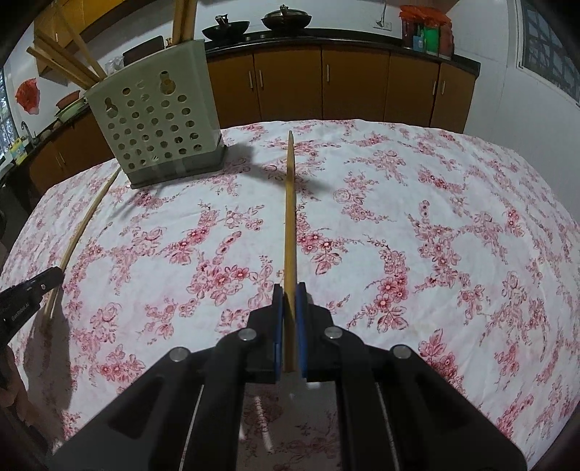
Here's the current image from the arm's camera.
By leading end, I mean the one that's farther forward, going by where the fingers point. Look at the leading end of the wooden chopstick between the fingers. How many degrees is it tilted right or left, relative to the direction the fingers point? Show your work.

Ends: upper [290, 130]; lower [289, 371]
Axis, lower to upper (right, down, forward): (0.00, -0.76, 0.65)
Fingers: (-0.01, -0.25, 0.97)
Result: Right by 1 degree.

